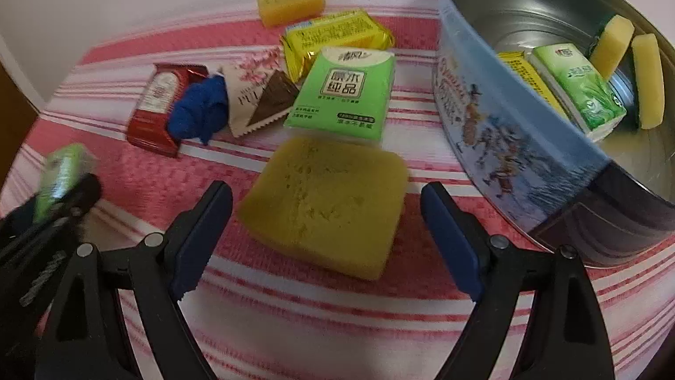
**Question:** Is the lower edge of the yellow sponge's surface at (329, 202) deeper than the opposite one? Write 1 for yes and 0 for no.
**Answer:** 0

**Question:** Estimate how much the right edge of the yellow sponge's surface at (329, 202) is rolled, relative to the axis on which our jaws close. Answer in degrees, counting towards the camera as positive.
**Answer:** 9

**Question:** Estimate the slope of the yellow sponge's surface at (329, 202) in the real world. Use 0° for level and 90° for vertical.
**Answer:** 2 degrees

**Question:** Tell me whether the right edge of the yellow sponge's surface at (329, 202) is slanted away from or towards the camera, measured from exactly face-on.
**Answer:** towards

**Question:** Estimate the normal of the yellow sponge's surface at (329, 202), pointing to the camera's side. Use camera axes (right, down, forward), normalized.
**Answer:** x=-0.12, y=-0.39, z=-0.91

